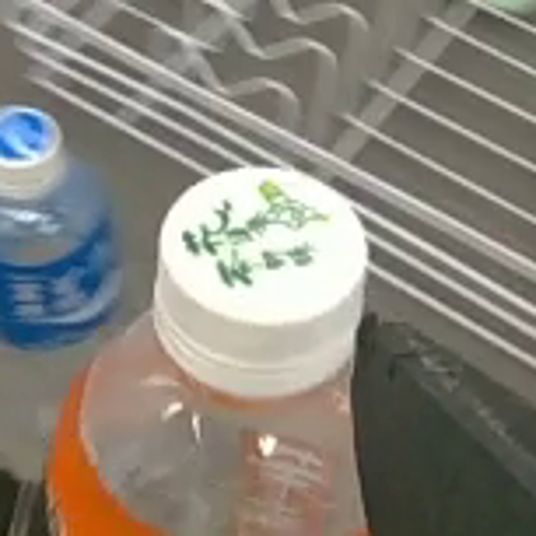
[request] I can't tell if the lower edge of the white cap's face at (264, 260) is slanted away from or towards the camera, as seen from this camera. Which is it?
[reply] towards
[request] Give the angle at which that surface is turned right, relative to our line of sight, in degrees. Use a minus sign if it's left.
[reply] -1
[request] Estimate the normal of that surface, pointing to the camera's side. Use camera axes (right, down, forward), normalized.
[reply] x=-0.01, y=-0.62, z=-0.78
